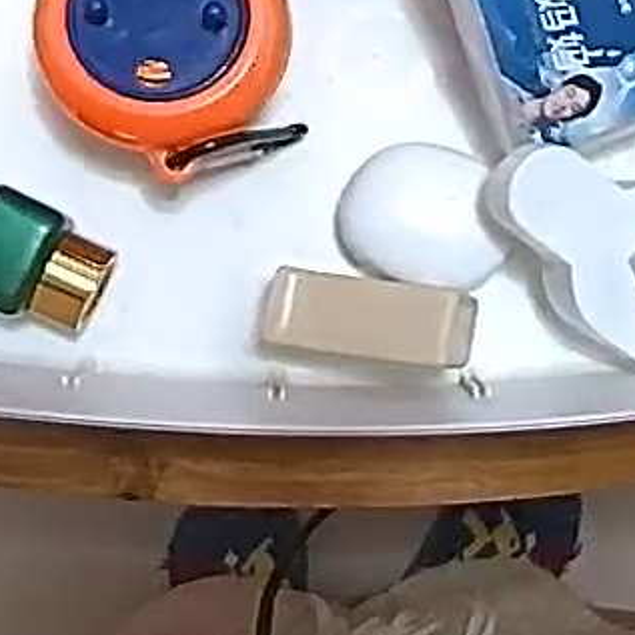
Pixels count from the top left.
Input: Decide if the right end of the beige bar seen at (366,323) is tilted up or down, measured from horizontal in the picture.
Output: Down
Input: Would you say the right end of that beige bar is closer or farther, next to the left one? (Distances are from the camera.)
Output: Closer
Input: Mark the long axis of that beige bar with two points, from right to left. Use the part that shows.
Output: (473,336) and (259,305)
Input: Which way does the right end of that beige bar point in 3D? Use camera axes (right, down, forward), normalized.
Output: [0.94, 0.17, -0.28]
